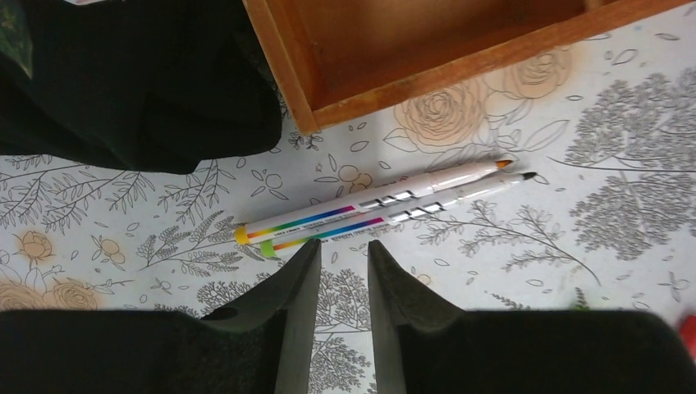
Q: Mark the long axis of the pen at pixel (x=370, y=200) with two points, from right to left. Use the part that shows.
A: (x=511, y=160) and (x=235, y=238)
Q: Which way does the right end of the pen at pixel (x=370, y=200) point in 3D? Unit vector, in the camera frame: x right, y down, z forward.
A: [0.95, -0.27, -0.18]
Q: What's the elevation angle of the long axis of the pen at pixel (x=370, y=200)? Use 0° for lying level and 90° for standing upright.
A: 1 degree
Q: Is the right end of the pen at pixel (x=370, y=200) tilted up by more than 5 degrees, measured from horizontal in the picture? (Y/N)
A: Y
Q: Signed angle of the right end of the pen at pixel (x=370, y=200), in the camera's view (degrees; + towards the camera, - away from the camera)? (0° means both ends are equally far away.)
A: 8
